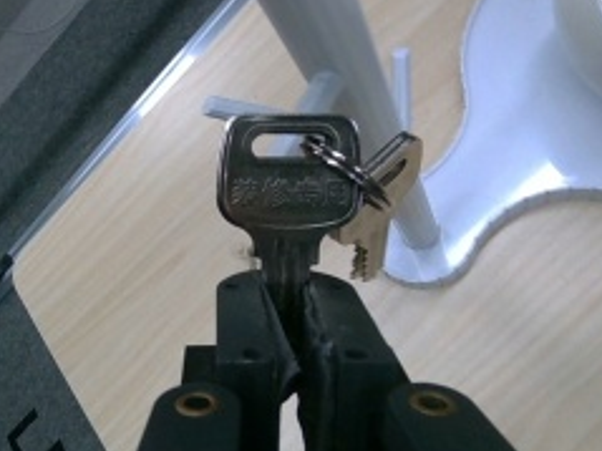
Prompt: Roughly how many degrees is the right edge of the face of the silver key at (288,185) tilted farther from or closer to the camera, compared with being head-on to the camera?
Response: Farther by 4 degrees.

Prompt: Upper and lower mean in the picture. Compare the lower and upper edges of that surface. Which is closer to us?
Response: Lower.

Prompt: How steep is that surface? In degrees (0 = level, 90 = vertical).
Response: 26 degrees.

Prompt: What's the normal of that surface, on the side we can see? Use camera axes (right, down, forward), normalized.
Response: (0.09, -0.12, -0.99)

